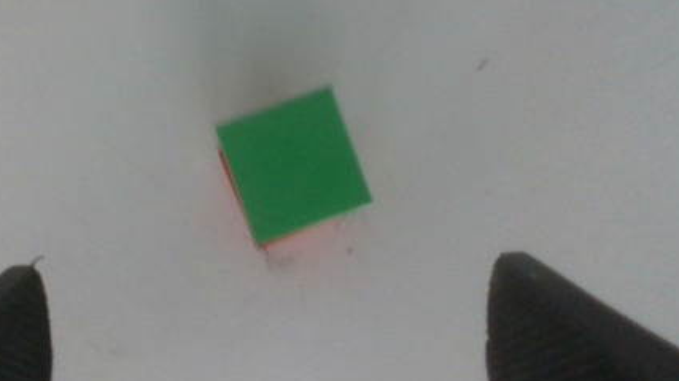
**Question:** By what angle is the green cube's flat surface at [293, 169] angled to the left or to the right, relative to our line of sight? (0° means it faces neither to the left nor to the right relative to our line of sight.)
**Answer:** right by 3°

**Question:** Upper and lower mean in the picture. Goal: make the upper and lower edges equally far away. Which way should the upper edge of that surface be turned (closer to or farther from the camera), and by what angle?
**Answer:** turn it closer to the camera by 3°

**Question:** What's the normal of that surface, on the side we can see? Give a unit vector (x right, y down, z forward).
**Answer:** [0.12, -0.03, -0.99]

